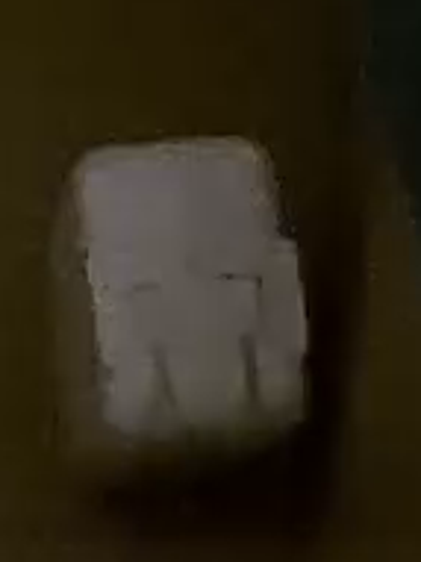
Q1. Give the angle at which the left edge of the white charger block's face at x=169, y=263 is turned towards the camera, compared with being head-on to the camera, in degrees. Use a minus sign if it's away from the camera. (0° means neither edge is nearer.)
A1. 6

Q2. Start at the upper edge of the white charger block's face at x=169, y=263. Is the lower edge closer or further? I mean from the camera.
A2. closer

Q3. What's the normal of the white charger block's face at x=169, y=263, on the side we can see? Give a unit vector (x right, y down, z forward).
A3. [0.13, -0.28, -0.95]

